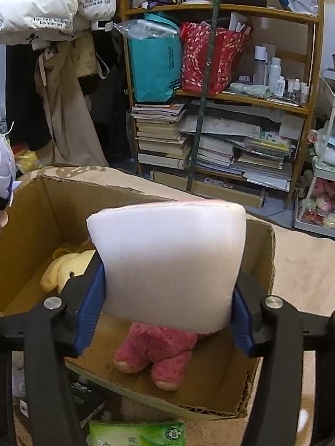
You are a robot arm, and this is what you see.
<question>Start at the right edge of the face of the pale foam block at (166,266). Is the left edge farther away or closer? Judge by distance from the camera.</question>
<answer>farther away</answer>
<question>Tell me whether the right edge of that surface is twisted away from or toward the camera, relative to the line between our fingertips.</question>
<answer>toward</answer>
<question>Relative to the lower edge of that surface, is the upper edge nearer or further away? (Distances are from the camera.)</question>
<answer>nearer</answer>
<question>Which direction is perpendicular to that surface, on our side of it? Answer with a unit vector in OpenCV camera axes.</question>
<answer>(-0.31, 0.13, -0.94)</answer>
